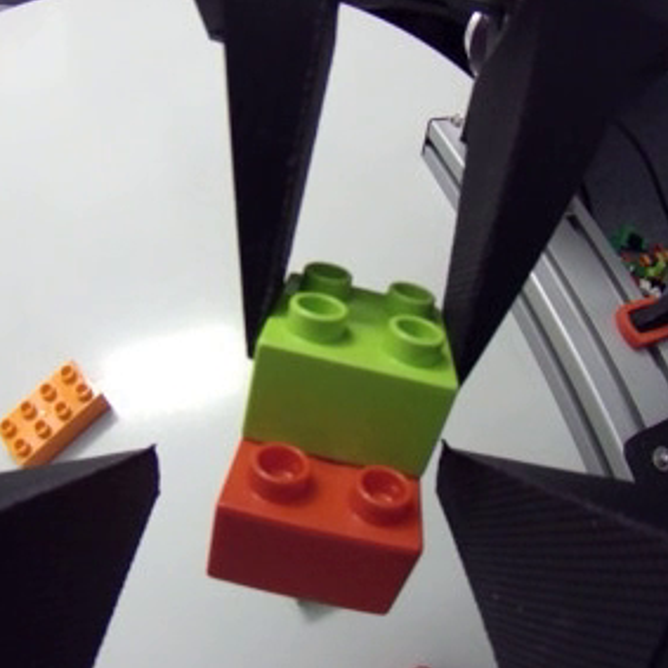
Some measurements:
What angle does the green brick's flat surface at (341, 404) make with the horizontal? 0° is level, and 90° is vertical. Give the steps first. Normal (right, down, forward): [-0.07, 0.44, -0.90]
Up: [0.07, -0.52, -0.85]
Result: 58°
